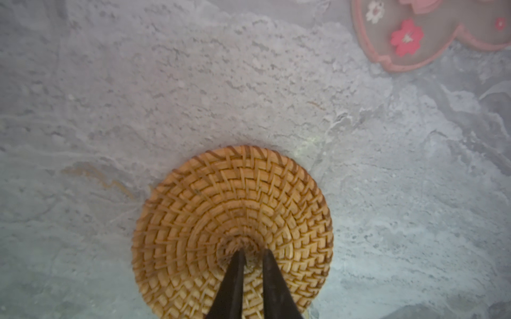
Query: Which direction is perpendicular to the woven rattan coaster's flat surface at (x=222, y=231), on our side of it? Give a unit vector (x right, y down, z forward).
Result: [0.16, 0.15, -0.98]
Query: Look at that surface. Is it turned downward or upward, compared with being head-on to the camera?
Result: down
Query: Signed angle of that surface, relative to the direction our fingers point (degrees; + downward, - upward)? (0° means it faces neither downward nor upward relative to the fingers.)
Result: -19
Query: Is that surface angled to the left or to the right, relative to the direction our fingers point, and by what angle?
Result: 9° right
